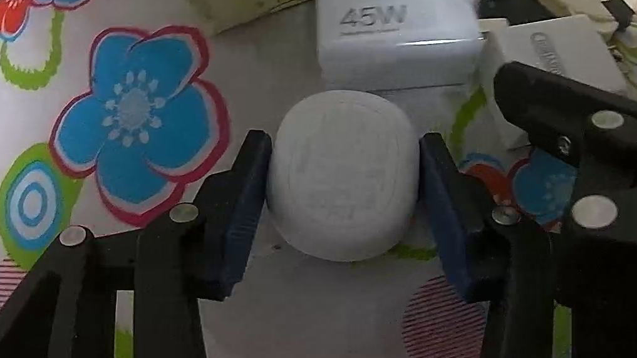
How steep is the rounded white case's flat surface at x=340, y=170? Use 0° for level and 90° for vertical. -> 0 degrees
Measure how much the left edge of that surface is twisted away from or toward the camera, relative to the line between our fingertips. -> away from the camera by 3 degrees
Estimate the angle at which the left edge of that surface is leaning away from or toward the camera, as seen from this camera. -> away from the camera by 3 degrees
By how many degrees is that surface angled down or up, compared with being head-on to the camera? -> up by 18 degrees
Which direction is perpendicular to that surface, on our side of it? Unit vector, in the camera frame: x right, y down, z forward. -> [-0.10, -0.29, -0.95]
